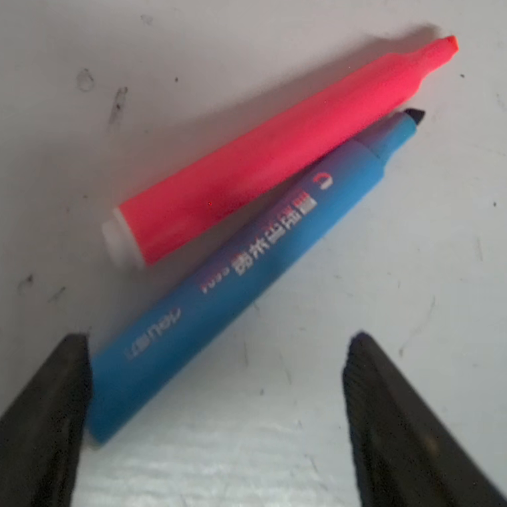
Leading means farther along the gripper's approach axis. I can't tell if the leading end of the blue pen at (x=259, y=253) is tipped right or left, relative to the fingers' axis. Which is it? right
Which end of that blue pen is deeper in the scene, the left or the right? right
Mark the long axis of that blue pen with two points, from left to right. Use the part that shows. (x=81, y=419) and (x=417, y=106)
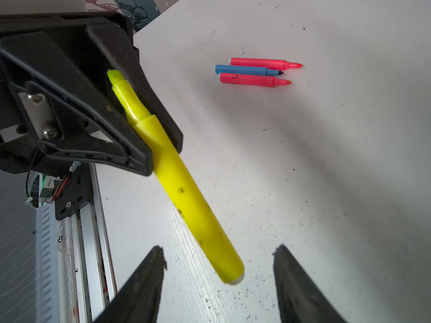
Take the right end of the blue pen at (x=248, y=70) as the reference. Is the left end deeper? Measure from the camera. yes
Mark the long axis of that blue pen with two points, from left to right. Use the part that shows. (x=215, y=68) and (x=282, y=73)
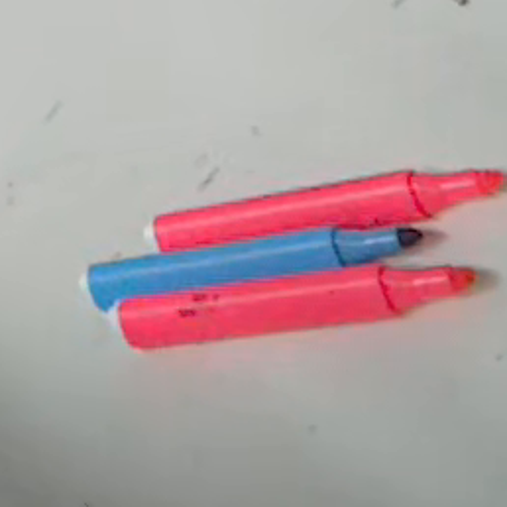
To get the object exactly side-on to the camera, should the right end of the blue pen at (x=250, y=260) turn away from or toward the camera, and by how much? turn it 23 degrees away from the camera
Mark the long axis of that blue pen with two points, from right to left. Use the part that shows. (x=425, y=235) and (x=86, y=284)
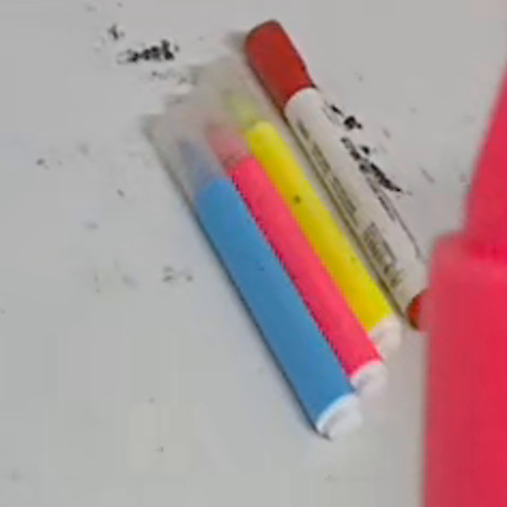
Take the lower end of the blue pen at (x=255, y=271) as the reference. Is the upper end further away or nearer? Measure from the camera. further away
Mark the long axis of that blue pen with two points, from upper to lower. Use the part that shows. (x=162, y=112) and (x=346, y=428)
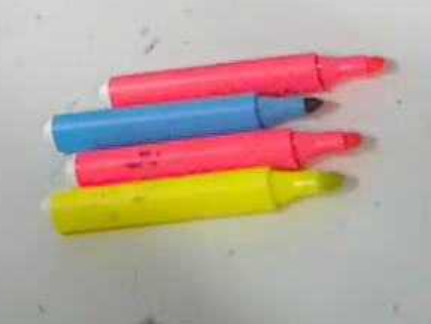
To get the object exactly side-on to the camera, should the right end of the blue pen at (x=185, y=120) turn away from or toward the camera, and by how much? turn it 17 degrees away from the camera
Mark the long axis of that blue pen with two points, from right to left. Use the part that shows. (x=323, y=104) and (x=49, y=136)
